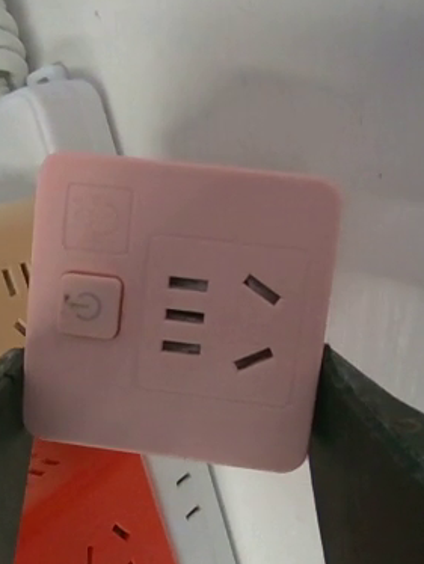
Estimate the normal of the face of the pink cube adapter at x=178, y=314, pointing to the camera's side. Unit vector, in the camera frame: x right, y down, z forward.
(-0.04, 0.12, -0.99)
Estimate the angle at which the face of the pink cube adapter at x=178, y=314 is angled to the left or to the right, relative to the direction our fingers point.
left by 7°
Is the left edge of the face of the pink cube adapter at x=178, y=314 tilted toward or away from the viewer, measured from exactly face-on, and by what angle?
away by 5°
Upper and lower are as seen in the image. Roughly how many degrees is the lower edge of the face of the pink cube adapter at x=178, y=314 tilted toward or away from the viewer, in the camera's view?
away by 10°
